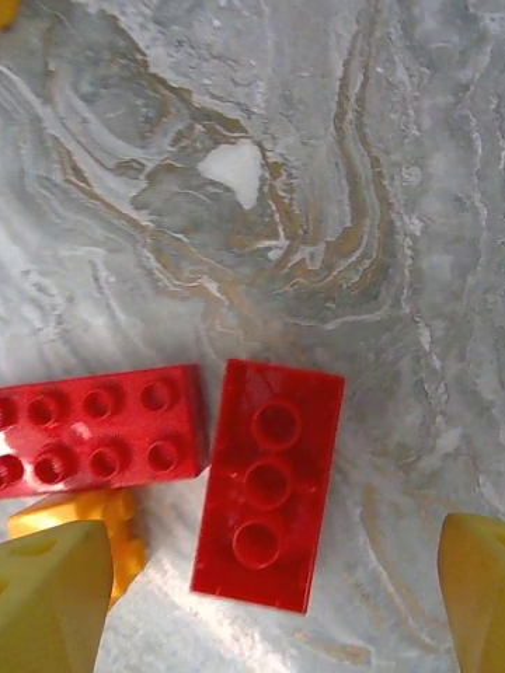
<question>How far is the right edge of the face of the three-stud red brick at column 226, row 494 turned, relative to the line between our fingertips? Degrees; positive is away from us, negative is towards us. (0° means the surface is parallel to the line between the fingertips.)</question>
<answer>-5</answer>
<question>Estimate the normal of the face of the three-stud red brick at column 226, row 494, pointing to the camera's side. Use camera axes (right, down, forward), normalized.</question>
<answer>[-0.13, -0.02, -0.99]</answer>
